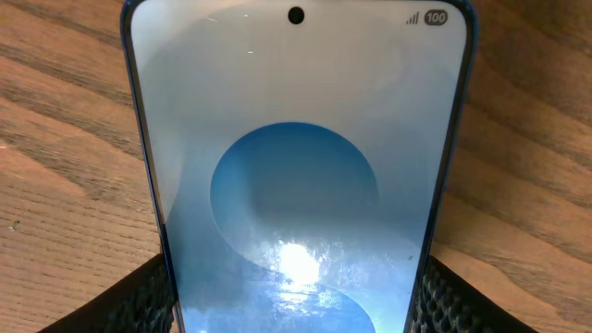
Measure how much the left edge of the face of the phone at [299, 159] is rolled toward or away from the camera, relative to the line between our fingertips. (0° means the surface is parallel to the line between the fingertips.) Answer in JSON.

{"direction": "away", "degrees": 2}

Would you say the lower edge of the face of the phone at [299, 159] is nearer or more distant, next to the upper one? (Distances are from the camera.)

more distant

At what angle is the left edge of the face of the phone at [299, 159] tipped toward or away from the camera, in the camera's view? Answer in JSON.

{"direction": "away", "degrees": 2}

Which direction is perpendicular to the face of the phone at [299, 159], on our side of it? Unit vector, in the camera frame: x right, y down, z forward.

[-0.04, 0.39, -0.92]

